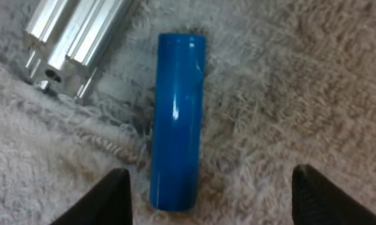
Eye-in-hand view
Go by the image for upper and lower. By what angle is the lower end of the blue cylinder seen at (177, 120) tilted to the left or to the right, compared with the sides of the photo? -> to the left by 4°
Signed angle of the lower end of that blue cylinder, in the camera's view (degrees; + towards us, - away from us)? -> -11
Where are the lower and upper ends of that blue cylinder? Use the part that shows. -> (171, 211) and (182, 34)
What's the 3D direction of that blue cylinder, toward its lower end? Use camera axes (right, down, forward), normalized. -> x=-0.06, y=0.99, z=0.15
